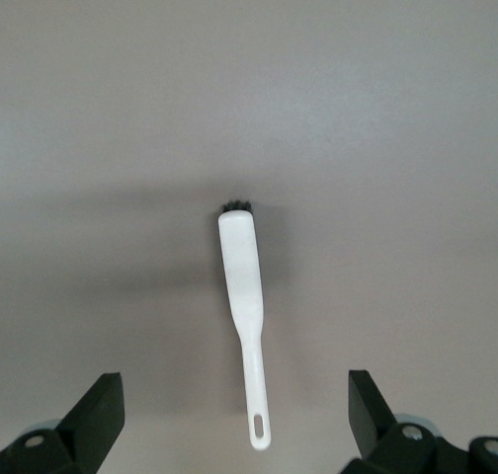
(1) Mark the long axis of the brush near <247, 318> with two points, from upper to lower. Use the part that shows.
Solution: <233, 201> and <264, 449>
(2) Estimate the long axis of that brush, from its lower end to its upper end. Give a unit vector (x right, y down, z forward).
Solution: x=-0.11, y=-0.97, z=-0.22
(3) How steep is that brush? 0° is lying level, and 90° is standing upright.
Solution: 0°
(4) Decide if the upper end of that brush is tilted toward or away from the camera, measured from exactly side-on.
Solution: Toward
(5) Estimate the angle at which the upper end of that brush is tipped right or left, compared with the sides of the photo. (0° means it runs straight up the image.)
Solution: 7° left
